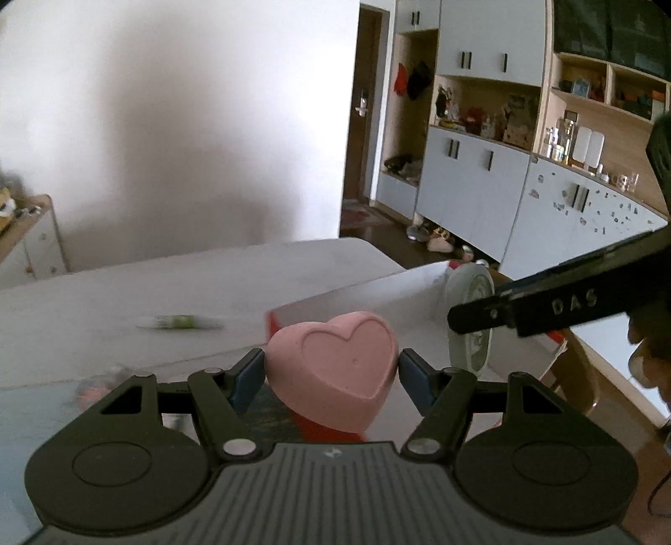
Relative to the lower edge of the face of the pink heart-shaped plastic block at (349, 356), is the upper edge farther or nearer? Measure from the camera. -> Farther
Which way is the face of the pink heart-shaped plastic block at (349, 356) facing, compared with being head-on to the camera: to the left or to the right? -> To the right
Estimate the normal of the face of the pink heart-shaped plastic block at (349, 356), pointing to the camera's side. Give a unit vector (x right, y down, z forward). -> [0.39, -0.48, -0.79]
